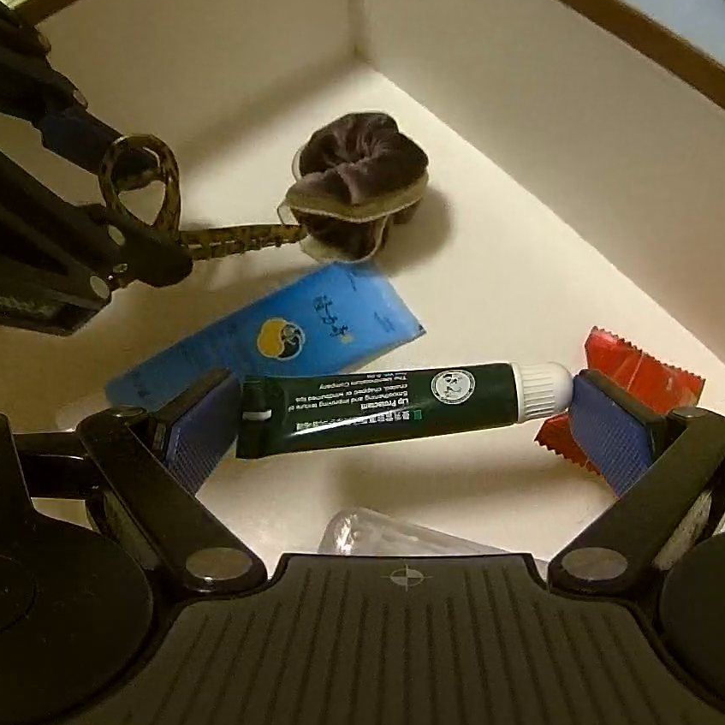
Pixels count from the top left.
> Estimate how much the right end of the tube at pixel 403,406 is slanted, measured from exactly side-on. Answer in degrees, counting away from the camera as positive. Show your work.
Ends: right 572,382; left 233,422
Axis, left to right (right, down, forward): x=0.99, y=-0.12, z=-0.08
Result: -1
